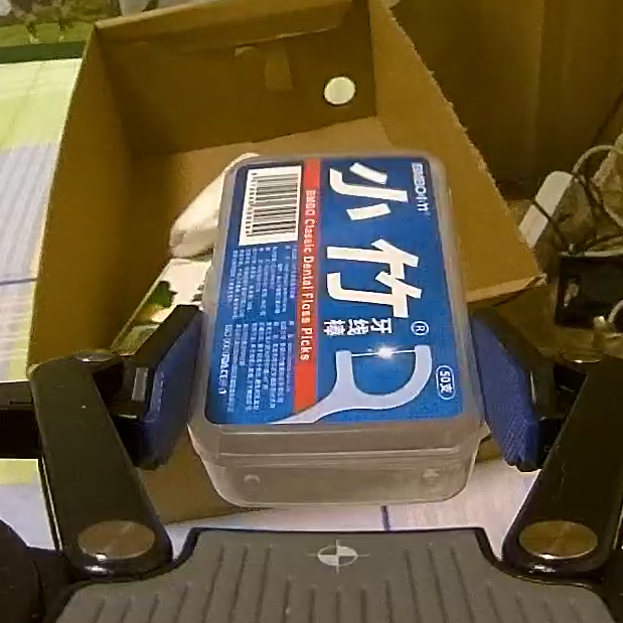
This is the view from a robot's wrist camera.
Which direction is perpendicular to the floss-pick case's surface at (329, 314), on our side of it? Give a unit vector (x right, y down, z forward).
[-0.08, -0.64, -0.76]
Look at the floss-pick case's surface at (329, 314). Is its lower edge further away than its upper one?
No.
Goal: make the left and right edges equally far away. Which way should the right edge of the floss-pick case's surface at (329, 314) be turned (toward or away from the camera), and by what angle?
Turn it away from the camera by 4 degrees.
